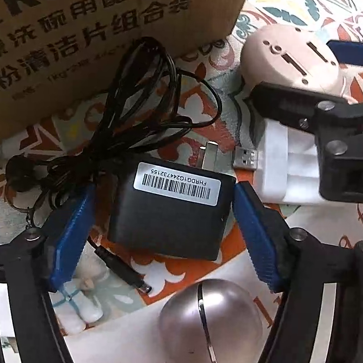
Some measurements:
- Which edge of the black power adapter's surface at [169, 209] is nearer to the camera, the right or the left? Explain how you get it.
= Normal (right, down, forward): (0.22, 0.04, -0.98)
Result: The left edge
